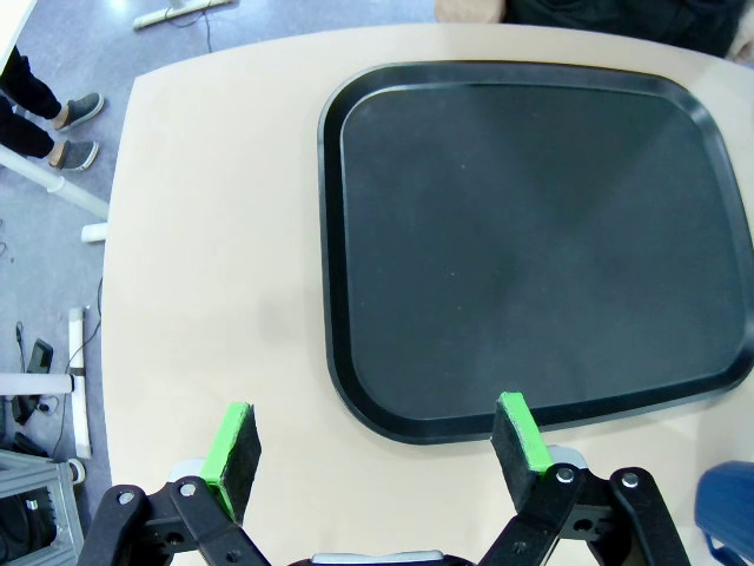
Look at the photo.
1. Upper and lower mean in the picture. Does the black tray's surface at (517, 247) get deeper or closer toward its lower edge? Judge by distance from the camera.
Closer.
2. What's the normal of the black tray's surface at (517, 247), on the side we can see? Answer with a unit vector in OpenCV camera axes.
x=-0.05, y=-0.18, z=-0.98
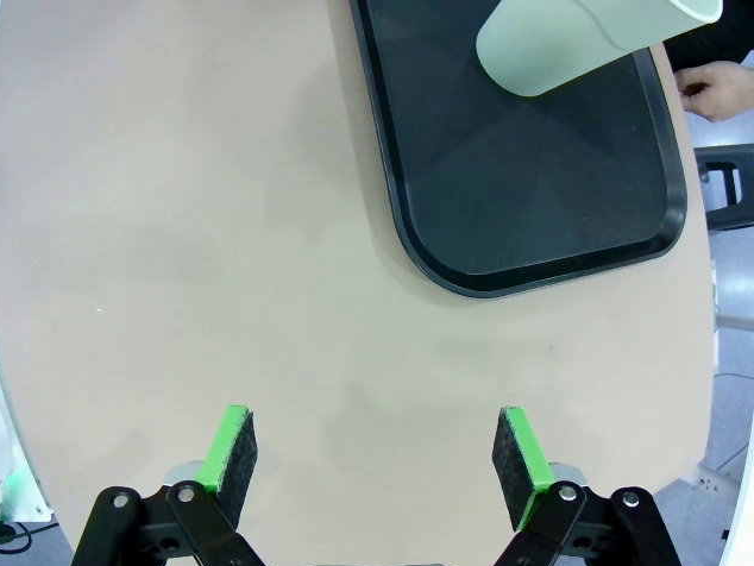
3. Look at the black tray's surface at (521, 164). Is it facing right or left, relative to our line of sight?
Right.
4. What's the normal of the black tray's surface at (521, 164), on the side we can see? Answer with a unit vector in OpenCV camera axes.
x=0.19, y=0.03, z=-0.98
